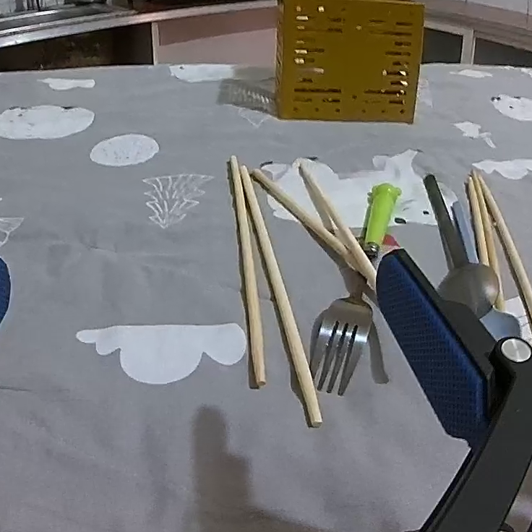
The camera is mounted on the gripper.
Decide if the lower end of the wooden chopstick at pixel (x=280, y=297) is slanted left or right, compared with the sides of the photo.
Right

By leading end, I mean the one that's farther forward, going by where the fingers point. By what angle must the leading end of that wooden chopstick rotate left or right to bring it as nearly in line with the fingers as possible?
Turn it 2° right

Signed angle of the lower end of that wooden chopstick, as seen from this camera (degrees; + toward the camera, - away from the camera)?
48

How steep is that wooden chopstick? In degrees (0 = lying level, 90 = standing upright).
0°

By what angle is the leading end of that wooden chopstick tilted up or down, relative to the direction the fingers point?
8° up

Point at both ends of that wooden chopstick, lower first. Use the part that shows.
(x=316, y=426) and (x=241, y=167)

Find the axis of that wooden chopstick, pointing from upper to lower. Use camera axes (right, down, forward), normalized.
[0.19, 0.65, -0.73]

